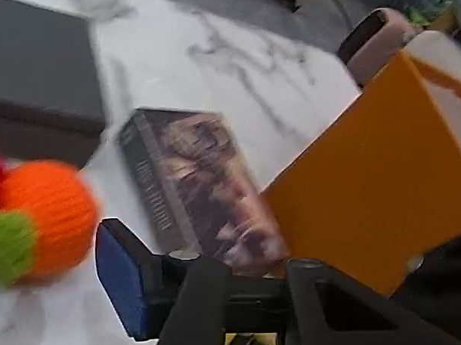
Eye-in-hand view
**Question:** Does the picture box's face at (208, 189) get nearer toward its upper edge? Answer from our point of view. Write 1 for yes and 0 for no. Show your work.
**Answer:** Normal (right, down, forward): x=0.57, y=-0.58, z=-0.58
Result: 0

